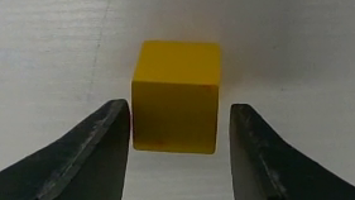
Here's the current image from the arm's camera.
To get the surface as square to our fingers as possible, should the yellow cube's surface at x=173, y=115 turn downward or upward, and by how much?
turn it down by 27°
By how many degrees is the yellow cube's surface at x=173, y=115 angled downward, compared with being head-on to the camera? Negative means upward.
30
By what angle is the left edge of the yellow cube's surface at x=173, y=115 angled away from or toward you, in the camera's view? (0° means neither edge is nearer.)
away by 7°
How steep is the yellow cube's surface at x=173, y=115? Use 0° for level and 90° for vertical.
6°
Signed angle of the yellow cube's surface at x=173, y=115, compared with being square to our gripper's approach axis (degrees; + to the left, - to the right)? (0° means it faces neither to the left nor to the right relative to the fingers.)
4
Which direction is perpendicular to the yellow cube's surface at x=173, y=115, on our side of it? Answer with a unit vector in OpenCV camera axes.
x=-0.10, y=0.48, z=-0.87
